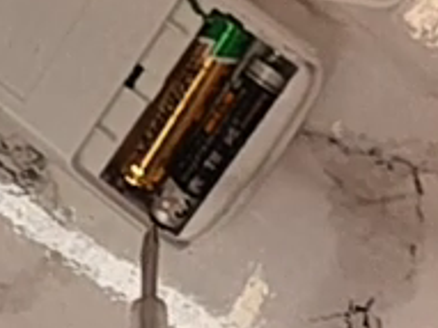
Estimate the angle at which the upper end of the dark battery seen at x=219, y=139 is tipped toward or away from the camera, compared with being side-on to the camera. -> 12° toward
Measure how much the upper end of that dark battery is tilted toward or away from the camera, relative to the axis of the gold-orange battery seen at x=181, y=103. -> 0°
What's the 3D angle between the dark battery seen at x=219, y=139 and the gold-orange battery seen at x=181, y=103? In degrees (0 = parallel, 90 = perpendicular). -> 0°
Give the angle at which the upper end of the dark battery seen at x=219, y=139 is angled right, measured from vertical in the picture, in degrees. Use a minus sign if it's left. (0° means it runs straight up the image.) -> 35
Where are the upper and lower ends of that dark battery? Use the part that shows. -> x=278, y=54 and x=159, y=224
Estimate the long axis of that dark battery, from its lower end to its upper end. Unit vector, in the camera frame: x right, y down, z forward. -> (0.56, -0.79, -0.23)
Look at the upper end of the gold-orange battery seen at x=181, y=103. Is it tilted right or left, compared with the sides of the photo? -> right
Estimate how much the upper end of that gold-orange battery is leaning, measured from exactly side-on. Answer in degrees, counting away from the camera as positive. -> -11
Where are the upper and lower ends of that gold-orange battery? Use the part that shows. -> x=237, y=21 and x=124, y=185
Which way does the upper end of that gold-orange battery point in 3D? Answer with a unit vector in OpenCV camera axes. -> (0.57, -0.79, -0.22)
